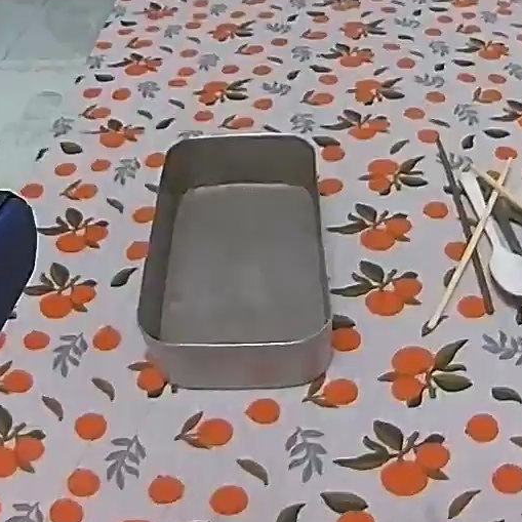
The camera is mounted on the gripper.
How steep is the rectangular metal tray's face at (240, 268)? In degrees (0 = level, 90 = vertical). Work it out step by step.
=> Normal (right, down, forward): (-0.06, -0.65, -0.76)
Up: (-0.07, -0.66, -0.75)
Result: 1 deg.
